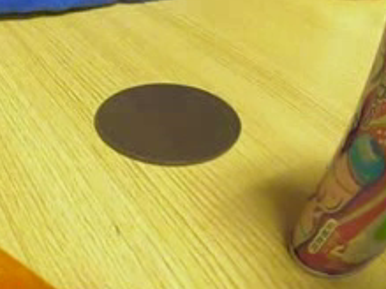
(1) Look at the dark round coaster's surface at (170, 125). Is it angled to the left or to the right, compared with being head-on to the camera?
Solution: right
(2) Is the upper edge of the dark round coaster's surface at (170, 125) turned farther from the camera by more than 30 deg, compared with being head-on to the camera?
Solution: yep
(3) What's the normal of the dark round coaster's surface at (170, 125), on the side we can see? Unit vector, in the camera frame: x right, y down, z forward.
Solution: [0.19, -0.76, -0.62]
